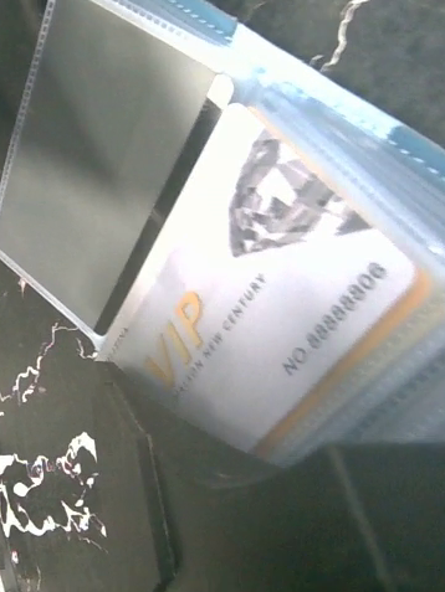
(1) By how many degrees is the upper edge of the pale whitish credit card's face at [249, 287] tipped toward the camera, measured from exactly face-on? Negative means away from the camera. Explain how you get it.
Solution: Normal (right, down, forward): x=-0.71, y=0.08, z=-0.70
Result: 6
